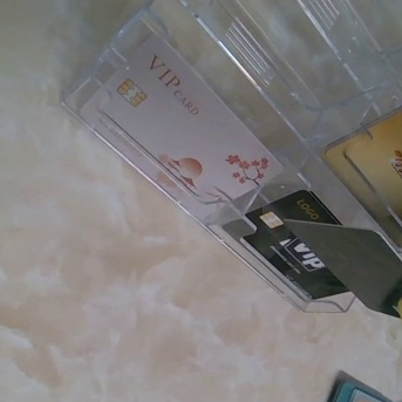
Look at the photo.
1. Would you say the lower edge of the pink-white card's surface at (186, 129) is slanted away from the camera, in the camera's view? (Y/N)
Y
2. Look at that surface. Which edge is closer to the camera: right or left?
right
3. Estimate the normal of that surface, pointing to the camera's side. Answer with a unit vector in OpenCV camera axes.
[-0.15, 0.69, -0.71]
